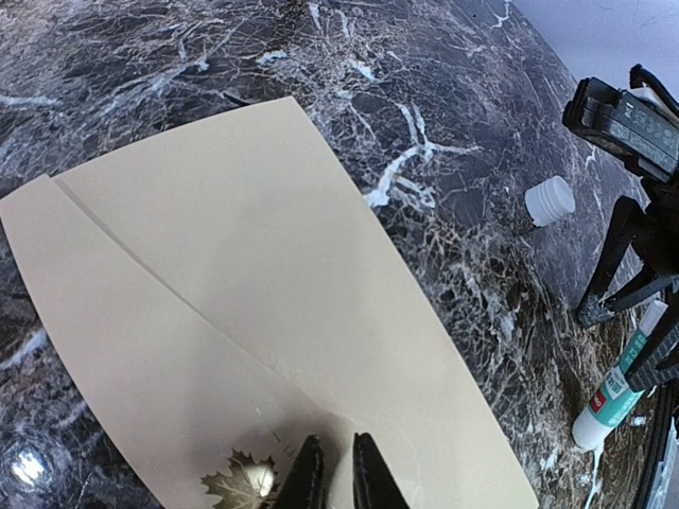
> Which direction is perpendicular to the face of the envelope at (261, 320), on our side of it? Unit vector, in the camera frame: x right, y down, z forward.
x=0.46, y=-0.30, z=-0.83
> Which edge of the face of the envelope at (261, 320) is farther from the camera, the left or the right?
right
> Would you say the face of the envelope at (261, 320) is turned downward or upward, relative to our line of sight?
up
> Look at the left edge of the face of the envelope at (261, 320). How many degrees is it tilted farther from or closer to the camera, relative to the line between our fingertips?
27° closer
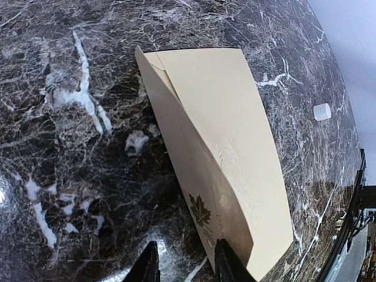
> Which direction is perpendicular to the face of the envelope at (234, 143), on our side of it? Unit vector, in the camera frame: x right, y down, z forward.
x=0.54, y=-0.13, z=-0.83
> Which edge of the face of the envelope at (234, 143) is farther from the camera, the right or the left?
right
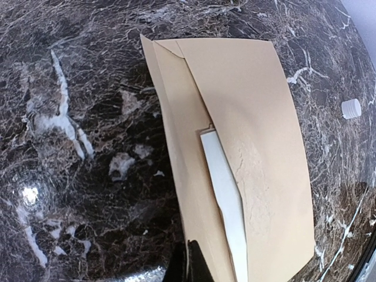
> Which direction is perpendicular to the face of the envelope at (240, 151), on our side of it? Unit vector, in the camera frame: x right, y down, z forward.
x=0.41, y=-0.11, z=-0.91
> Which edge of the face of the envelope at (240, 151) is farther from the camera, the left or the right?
right
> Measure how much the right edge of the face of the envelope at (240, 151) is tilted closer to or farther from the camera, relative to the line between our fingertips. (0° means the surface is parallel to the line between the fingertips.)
24° farther
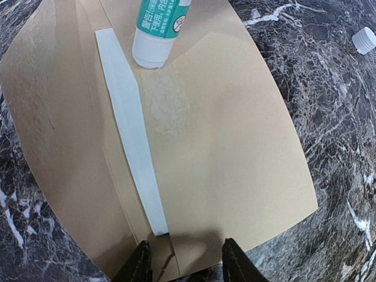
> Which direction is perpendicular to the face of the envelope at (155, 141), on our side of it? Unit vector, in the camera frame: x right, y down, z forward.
x=0.12, y=-0.17, z=-0.98
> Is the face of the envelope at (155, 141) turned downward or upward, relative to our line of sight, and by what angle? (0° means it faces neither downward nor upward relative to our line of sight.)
9° up
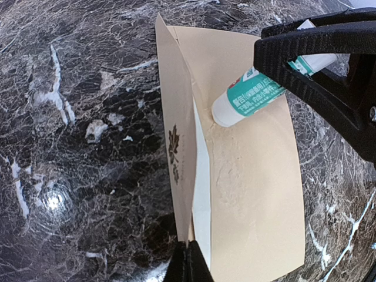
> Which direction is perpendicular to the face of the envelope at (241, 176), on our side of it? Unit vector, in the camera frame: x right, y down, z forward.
x=0.27, y=-0.18, z=-0.95
